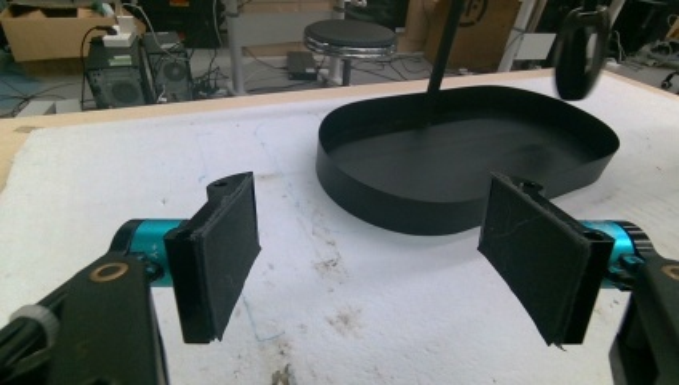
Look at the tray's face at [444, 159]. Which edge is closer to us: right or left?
left

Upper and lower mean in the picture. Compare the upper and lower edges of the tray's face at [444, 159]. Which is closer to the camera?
lower

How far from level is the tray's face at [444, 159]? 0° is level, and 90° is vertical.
2°

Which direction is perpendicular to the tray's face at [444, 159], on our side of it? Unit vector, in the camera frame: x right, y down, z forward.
[0.09, -0.77, -0.63]

